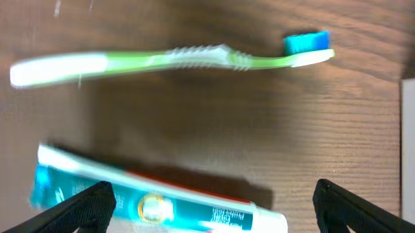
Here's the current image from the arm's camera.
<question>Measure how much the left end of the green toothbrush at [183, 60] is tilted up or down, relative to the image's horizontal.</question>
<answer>2 degrees down</answer>
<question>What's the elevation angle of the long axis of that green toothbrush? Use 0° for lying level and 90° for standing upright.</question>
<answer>2 degrees</answer>
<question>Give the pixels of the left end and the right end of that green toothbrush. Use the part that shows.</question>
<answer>[5, 68] and [334, 55]</answer>
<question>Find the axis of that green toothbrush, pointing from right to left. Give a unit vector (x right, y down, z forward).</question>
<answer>(-0.99, 0.07, -0.10)</answer>
